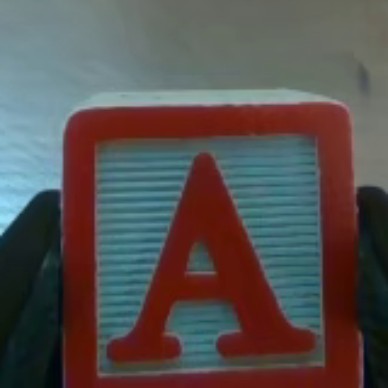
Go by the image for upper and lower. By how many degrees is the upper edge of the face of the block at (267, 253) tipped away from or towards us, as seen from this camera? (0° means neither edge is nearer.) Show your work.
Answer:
Normal (right, down, forward): (0.11, 0.14, -0.98)
Result: Towards us by 12°.
